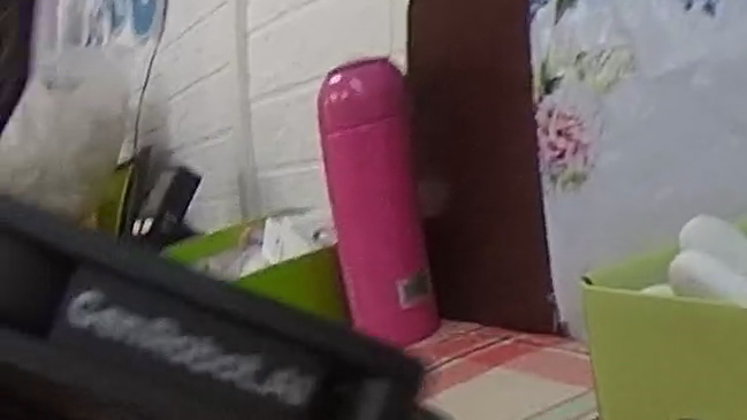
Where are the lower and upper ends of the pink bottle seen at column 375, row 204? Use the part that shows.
column 399, row 347 and column 360, row 60
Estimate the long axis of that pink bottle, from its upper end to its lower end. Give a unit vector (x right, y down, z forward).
[0.20, 0.97, 0.12]
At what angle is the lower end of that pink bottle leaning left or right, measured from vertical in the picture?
Right by 8 degrees
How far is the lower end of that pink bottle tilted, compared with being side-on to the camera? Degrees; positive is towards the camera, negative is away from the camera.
-7
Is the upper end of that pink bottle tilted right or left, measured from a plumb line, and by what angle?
Right by 1 degree
